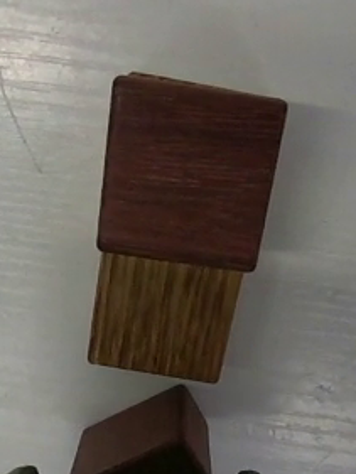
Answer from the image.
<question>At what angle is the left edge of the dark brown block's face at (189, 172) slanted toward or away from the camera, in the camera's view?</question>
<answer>1° toward</answer>
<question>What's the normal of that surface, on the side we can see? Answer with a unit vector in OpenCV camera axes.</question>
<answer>x=0.01, y=0.19, z=-0.98</answer>
